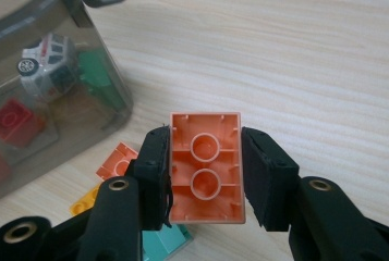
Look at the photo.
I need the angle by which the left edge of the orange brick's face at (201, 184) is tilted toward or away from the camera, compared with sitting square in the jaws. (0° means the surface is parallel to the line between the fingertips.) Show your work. Normal (right, down, forward): [0.03, -0.21, -0.98]
Line between the fingertips: [1.00, 0.01, 0.05]
Result: away from the camera by 1°
